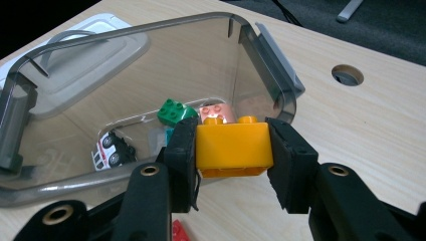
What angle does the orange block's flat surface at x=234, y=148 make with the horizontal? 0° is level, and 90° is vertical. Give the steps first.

Normal (right, down, forward): x=-0.01, y=-0.39, z=-0.92
Up: x=-0.02, y=-0.54, z=-0.84
Result: 10°

